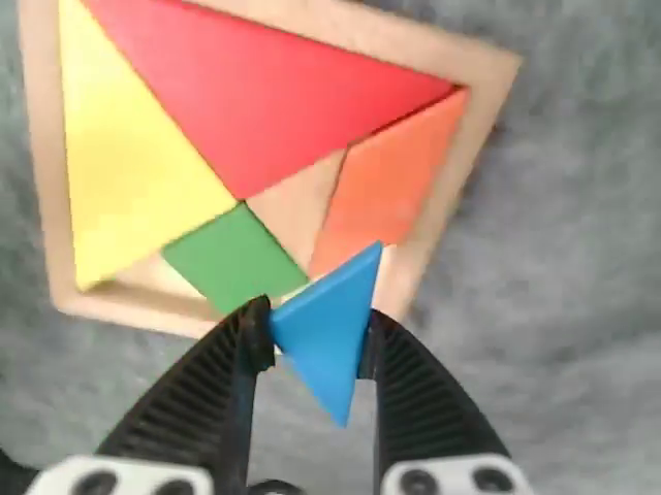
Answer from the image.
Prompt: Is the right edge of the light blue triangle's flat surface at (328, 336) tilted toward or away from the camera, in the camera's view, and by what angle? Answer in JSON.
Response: {"direction": "toward", "degrees": 1}

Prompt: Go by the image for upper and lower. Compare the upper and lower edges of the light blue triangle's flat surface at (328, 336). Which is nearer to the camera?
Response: upper

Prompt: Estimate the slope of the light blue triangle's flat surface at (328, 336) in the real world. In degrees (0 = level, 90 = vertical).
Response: 15 degrees

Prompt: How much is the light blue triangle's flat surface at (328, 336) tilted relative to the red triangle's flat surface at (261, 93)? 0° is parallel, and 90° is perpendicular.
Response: 14 degrees

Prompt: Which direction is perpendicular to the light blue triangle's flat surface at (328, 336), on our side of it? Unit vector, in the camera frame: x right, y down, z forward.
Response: (-0.01, 0.34, -0.94)

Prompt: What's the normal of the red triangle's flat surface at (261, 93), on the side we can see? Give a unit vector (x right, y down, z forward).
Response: (-0.03, 0.56, -0.83)

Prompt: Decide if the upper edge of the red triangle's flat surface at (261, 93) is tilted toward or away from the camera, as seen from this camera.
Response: toward

